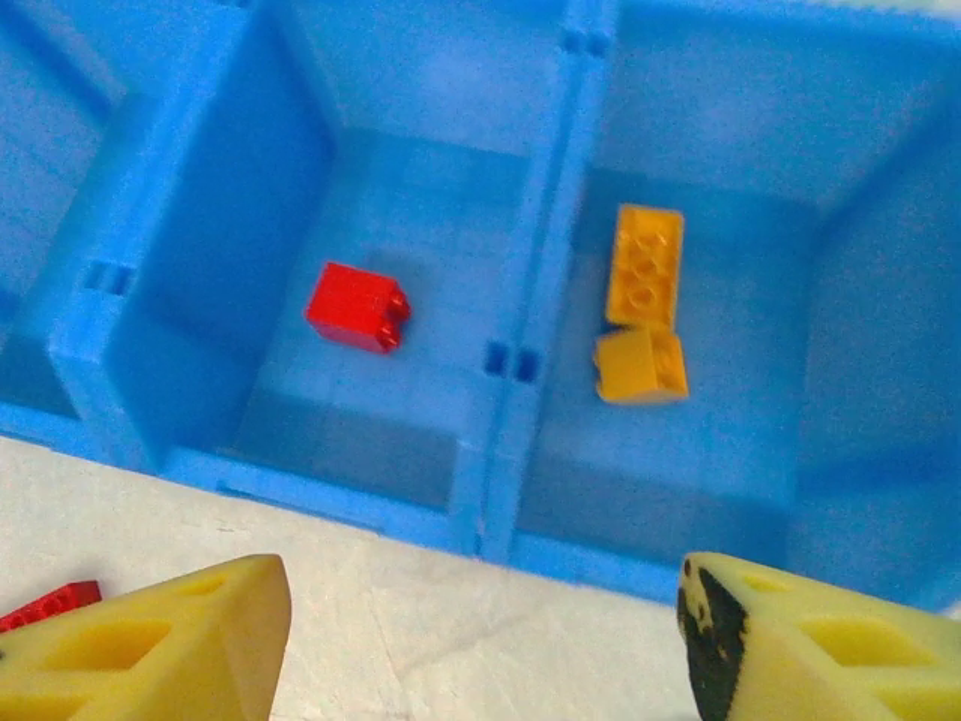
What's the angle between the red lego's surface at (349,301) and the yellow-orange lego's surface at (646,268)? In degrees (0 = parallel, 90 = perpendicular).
4°.
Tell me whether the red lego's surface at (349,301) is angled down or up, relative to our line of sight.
Up.
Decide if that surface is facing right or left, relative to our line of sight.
Left.
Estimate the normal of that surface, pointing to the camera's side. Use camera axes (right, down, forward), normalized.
x=-0.09, y=-0.22, z=-0.97
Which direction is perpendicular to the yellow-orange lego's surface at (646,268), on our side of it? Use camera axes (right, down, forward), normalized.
x=-0.09, y=-0.29, z=-0.95
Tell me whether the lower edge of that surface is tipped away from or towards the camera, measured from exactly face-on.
Towards the camera.
